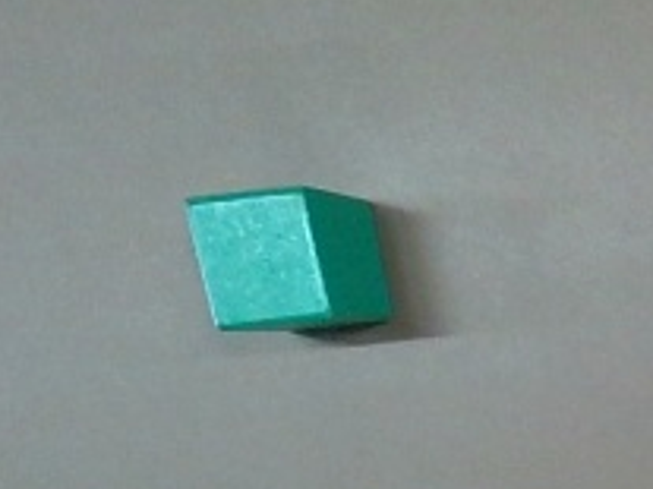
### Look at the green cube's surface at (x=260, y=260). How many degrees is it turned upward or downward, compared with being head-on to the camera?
0°

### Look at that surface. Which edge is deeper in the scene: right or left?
left

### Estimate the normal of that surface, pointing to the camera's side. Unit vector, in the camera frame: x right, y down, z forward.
[-0.47, -0.02, -0.88]

